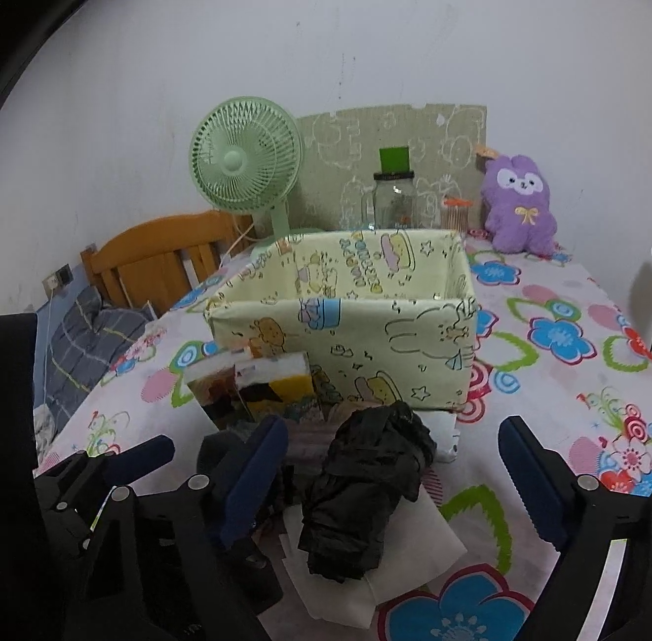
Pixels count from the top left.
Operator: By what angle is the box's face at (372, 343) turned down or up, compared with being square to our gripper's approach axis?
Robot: Down by 22 degrees
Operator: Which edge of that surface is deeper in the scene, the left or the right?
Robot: The left edge
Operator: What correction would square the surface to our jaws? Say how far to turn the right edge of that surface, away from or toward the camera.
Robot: Turn it away from the camera by 5 degrees
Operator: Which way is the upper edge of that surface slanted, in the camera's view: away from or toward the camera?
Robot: Toward the camera
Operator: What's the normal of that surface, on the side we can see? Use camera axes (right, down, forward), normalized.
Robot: x=-0.26, y=0.55, z=-0.79
